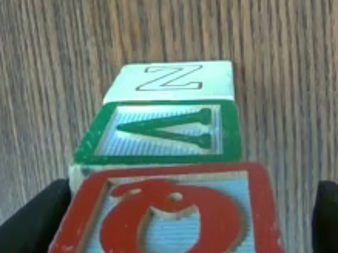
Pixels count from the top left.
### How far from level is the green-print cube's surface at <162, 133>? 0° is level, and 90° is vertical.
90°

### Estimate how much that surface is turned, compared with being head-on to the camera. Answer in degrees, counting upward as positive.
65

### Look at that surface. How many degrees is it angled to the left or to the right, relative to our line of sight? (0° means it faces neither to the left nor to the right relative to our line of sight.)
6° left

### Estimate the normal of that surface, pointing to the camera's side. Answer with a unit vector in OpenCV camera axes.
(-0.04, -0.91, -0.41)

